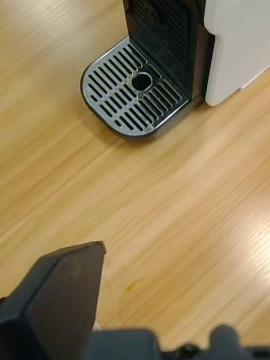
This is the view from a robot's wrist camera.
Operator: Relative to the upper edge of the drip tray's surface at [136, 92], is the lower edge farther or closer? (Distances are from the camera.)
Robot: closer
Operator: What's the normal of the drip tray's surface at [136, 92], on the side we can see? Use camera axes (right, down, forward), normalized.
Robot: x=-0.08, y=-0.32, z=-0.94
